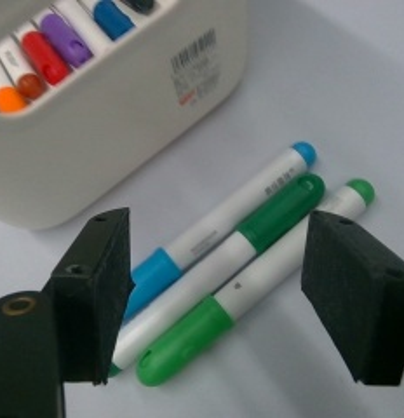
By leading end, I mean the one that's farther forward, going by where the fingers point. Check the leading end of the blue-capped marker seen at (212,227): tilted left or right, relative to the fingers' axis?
Right
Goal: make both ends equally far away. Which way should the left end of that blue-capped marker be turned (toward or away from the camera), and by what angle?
Turn it 9 deg away from the camera
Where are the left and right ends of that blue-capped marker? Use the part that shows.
(116,307) and (310,144)
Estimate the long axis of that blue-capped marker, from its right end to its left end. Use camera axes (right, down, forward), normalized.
x=-0.76, y=0.63, z=-0.15
